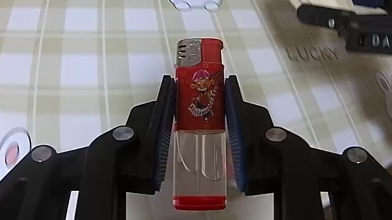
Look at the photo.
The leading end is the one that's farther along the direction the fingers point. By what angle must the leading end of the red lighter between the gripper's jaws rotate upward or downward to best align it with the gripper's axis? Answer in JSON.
{"turn": "down", "degrees": 45}
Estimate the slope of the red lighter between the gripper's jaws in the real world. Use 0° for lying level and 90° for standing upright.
14°
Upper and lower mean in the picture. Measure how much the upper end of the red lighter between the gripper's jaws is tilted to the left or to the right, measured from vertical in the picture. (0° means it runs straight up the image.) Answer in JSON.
{"direction": "left", "degrees": 1}
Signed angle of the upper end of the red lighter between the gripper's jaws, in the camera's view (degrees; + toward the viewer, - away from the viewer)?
-6
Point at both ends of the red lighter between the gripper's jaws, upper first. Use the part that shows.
(x=198, y=38) and (x=201, y=210)
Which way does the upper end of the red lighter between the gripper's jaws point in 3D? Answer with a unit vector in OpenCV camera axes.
(-0.02, -0.99, 0.16)
